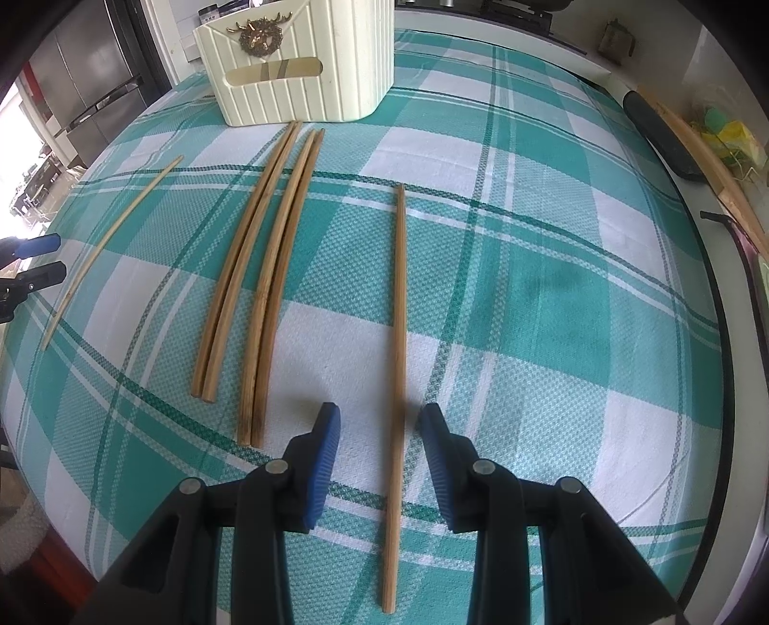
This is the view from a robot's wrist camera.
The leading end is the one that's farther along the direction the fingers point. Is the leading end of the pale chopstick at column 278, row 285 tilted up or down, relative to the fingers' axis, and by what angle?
Up by 55 deg.

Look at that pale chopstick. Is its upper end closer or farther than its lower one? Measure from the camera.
Farther.

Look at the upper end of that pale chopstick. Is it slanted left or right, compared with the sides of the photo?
Right.

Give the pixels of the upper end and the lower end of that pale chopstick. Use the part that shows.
column 322, row 129 and column 255, row 446

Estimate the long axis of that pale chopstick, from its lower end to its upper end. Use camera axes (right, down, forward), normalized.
(0.03, -0.91, 0.41)

